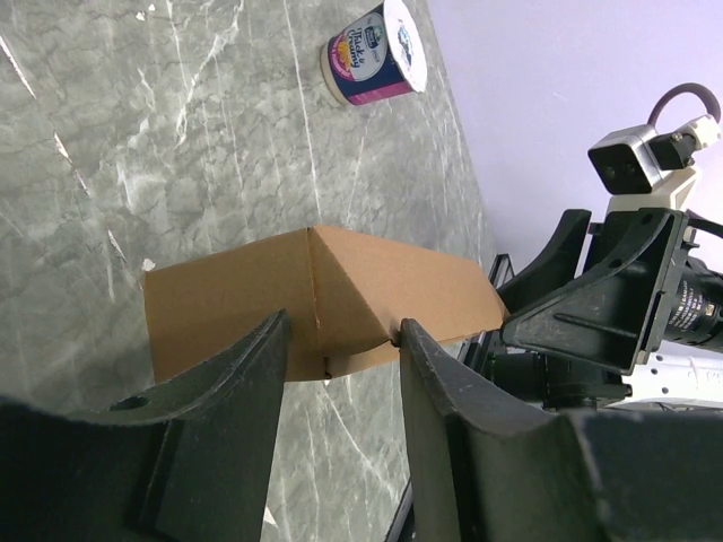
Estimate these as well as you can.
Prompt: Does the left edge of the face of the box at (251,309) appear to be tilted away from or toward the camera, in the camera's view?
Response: Away from the camera

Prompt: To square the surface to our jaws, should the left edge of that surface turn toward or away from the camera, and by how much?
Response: Turn it toward the camera by 28 deg

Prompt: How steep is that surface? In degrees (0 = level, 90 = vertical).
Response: 88 deg

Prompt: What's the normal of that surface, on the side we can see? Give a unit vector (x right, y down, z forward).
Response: (-0.48, 0.01, -0.88)

